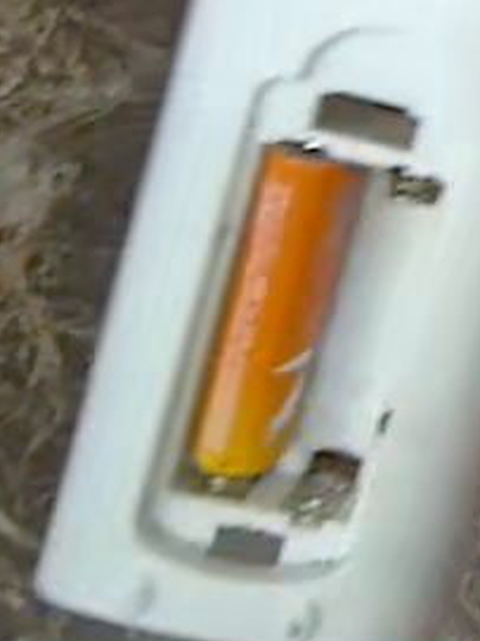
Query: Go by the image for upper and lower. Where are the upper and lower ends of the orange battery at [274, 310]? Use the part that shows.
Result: [322, 146] and [224, 485]
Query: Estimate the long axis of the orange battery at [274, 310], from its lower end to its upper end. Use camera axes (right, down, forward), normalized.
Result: x=0.16, y=-0.86, z=-0.49
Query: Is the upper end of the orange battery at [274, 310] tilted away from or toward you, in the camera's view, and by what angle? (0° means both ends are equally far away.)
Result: Toward by 29 degrees.
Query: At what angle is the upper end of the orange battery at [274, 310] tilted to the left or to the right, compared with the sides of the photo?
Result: Right by 16 degrees.
